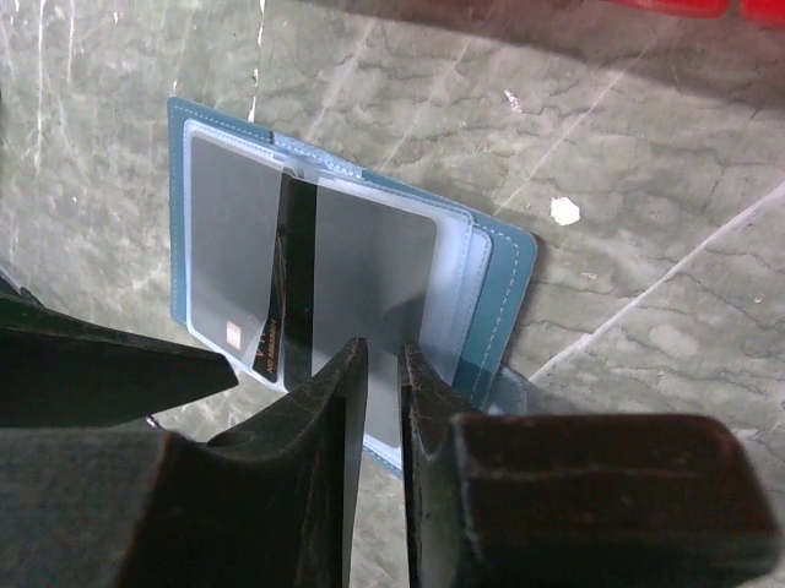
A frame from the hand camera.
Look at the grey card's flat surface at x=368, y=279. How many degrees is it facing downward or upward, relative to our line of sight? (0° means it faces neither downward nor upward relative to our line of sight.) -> 19° downward
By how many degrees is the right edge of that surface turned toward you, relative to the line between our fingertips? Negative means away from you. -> 31
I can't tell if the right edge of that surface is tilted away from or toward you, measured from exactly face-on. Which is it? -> toward me
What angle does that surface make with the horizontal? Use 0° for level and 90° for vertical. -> 4°
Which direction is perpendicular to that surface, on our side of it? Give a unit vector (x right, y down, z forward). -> x=-0.53, y=0.30, z=-0.80
